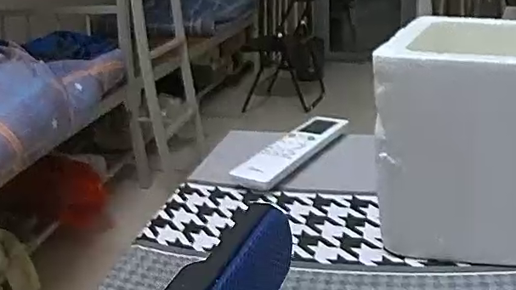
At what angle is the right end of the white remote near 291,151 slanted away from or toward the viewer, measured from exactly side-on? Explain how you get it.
Ends: right 345,116; left 237,186
Axis, left to right (right, down, forward): x=0.61, y=-0.34, z=0.72
Result: 50° away from the viewer
